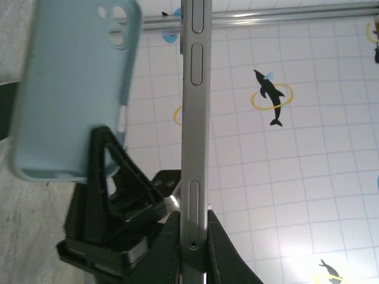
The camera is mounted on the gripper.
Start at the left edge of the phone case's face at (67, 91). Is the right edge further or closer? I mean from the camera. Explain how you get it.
Normal (right, down, forward): x=0.84, y=0.06, z=-0.54
Result: Further.

